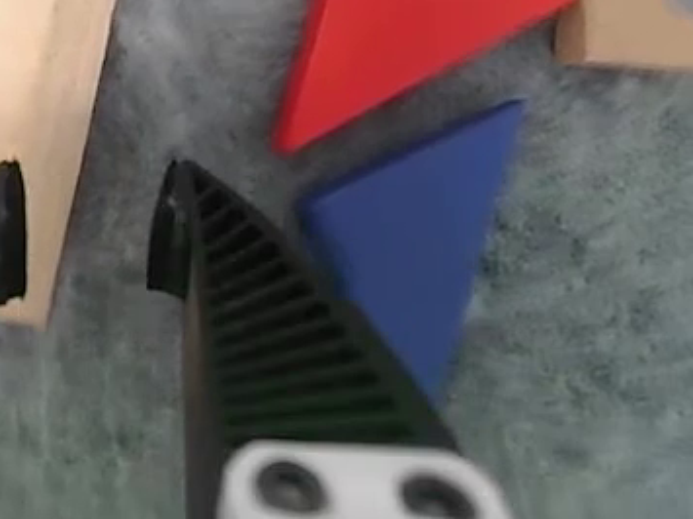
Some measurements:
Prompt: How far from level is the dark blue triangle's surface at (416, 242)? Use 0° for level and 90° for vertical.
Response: 1°

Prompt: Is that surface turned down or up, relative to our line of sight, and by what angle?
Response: 5° down

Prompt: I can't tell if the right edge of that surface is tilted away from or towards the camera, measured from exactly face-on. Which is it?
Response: away from the camera

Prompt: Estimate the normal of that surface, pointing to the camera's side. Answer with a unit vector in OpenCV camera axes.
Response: [0.41, 0.10, -0.91]

